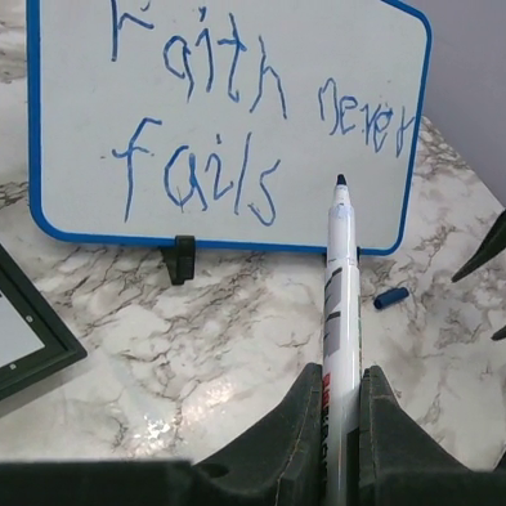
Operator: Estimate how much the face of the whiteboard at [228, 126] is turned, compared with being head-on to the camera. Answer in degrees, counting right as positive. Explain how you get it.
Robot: Normal (right, down, forward): x=0.44, y=0.15, z=-0.89
Result: 24
